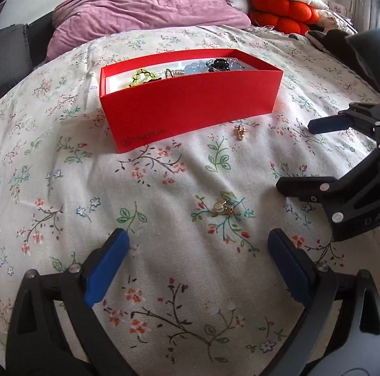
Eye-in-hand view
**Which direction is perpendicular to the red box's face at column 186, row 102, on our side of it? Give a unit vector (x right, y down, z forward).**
(0.41, 0.74, -0.53)

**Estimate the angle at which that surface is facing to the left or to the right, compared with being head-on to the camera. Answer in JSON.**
{"direction": "right", "degrees": 25}

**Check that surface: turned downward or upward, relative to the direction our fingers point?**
down

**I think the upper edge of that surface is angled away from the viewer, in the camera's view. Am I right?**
nope

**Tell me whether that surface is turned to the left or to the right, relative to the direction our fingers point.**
right

